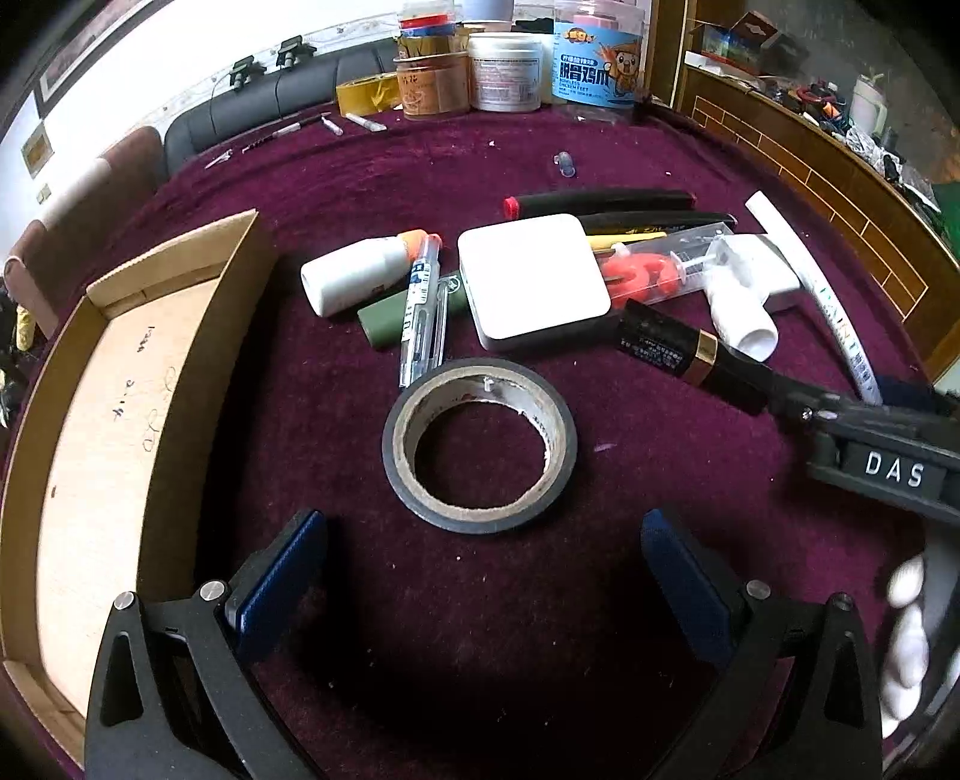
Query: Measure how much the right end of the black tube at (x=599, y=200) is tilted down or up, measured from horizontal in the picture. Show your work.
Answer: Ends: right (x=695, y=200); left (x=503, y=209)
Result: up by 3 degrees
